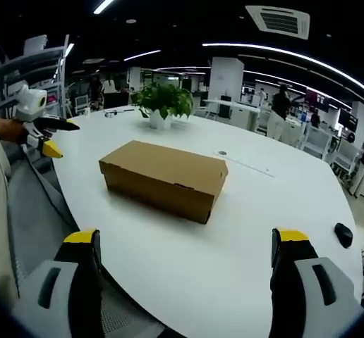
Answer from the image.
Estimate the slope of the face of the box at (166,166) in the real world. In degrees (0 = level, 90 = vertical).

0 degrees

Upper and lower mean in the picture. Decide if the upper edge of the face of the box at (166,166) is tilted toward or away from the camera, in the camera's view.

away from the camera

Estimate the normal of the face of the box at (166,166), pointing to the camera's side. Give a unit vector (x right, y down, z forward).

[0.06, -0.85, -0.53]

